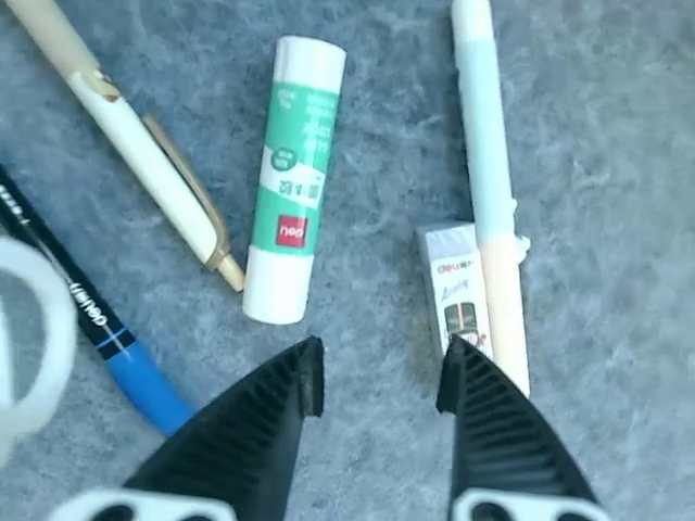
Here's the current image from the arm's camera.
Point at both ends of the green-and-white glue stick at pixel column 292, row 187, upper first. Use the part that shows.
column 313, row 38 and column 272, row 324

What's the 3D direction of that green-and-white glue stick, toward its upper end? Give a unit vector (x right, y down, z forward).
(0.17, -0.96, -0.22)

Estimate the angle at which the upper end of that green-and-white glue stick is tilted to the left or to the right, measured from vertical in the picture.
8° to the right

